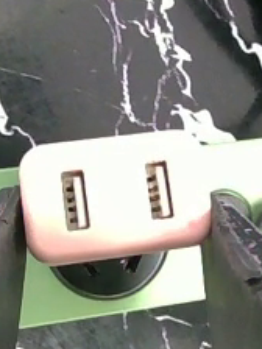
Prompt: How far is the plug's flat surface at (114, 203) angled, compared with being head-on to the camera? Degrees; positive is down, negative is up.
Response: 5

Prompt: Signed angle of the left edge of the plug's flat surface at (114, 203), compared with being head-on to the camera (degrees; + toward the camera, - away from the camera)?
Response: 1

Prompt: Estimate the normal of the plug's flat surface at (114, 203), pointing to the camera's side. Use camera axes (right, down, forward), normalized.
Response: [0.04, 0.04, -1.00]

